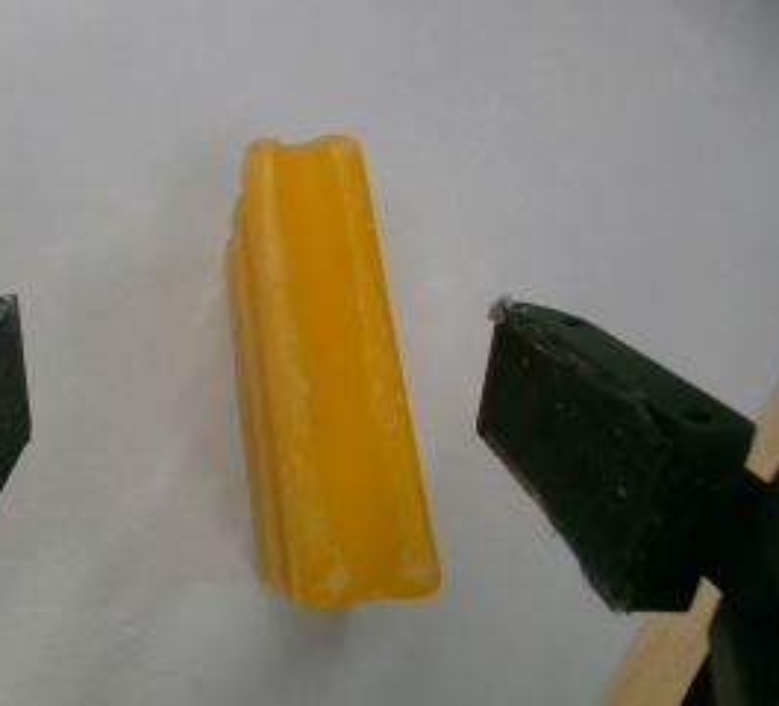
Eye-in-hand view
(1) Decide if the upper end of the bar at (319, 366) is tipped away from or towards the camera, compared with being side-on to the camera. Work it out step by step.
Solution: Ends: upper (291, 133); lower (347, 607)
Axis, lower to upper (right, down, forward): (-0.14, -0.97, 0.22)
Result: away
